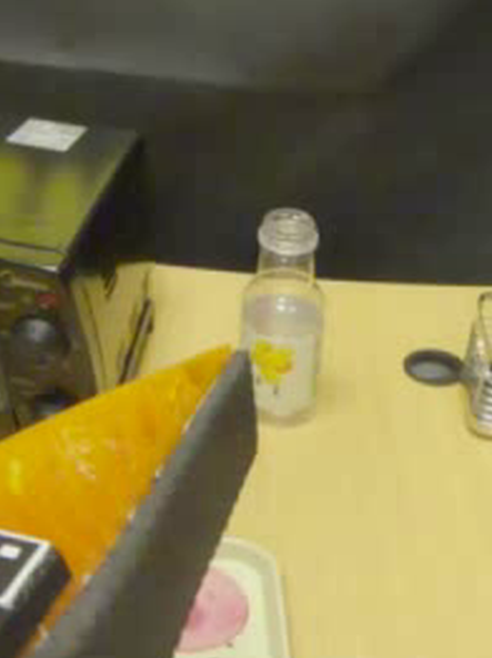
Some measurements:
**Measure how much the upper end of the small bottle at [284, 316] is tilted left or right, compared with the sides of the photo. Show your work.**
Ends: upper [287, 210]; lower [283, 421]
Result: right by 1 degree

